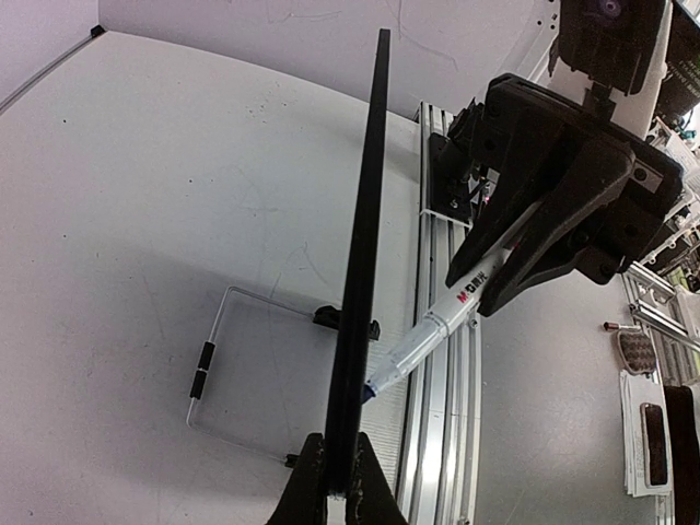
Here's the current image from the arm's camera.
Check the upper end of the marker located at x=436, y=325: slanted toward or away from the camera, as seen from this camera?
away

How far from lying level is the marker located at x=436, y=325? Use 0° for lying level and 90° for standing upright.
10 degrees

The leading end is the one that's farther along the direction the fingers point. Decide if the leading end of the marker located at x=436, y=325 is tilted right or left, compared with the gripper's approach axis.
right

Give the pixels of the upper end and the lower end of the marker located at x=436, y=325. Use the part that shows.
x=505, y=245 and x=361, y=400

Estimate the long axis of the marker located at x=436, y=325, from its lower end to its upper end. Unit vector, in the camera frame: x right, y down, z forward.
[0.71, -0.56, 0.43]

